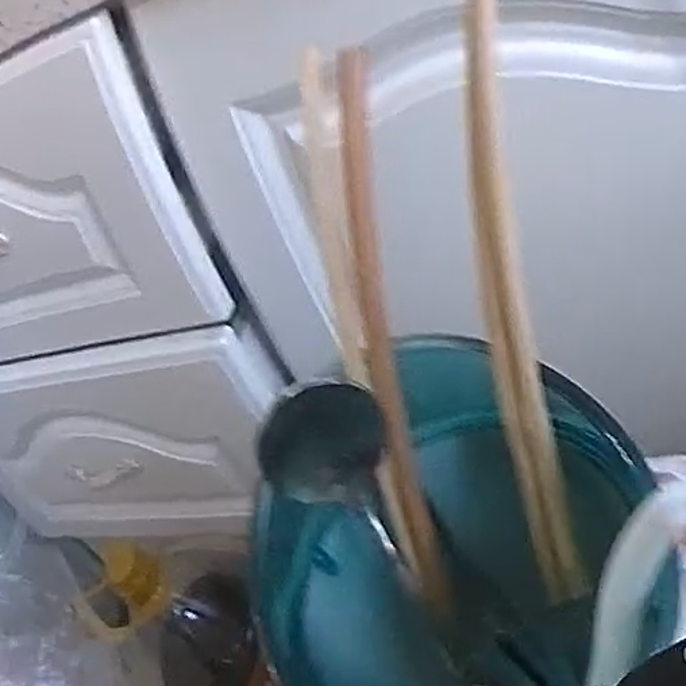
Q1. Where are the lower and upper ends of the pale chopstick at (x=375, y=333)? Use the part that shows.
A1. (x=440, y=612) and (x=355, y=48)

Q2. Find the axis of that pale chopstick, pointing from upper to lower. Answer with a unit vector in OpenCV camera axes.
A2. [0.17, 0.97, 0.19]

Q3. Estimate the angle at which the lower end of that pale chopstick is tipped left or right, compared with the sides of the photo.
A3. right by 9 degrees

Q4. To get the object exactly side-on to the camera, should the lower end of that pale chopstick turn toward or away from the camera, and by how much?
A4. turn it toward the camera by 12 degrees

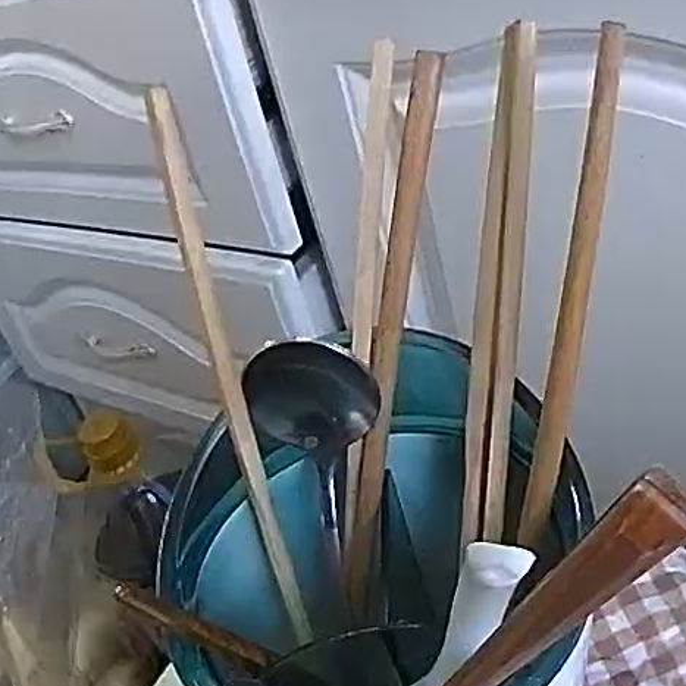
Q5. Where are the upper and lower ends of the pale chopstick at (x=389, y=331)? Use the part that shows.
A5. (x=432, y=52) and (x=355, y=613)

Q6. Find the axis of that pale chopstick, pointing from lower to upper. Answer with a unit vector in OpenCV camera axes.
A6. [0.11, -0.96, -0.24]

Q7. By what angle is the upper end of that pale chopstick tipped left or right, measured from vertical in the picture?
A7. right by 8 degrees

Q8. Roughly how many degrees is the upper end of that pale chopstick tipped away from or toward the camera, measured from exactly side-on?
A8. toward the camera by 14 degrees

